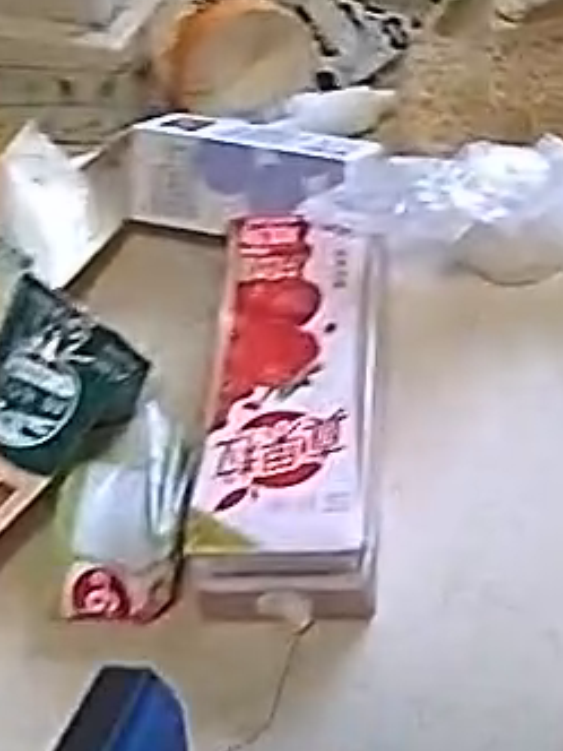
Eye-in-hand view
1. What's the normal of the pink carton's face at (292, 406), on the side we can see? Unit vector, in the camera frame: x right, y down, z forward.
[-0.15, -0.65, -0.75]
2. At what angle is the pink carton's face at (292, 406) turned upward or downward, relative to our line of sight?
Upward by 40 deg
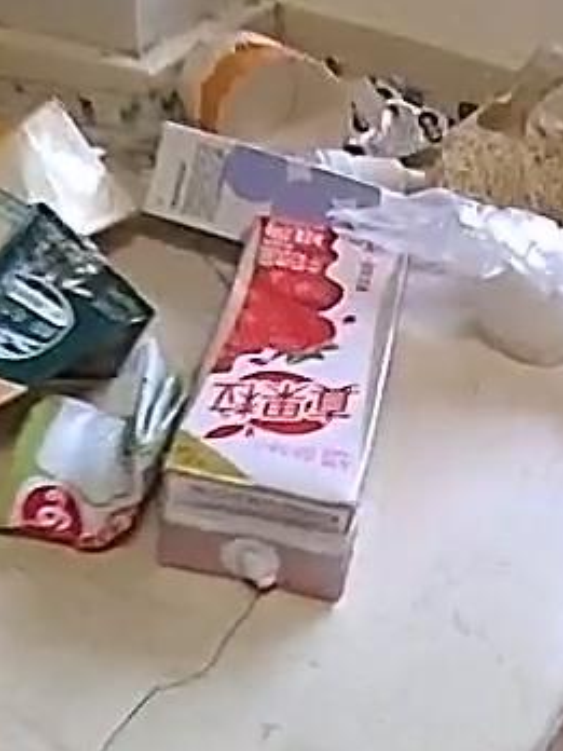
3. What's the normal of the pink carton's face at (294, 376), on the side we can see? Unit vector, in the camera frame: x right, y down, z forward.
[0.09, -0.79, -0.61]
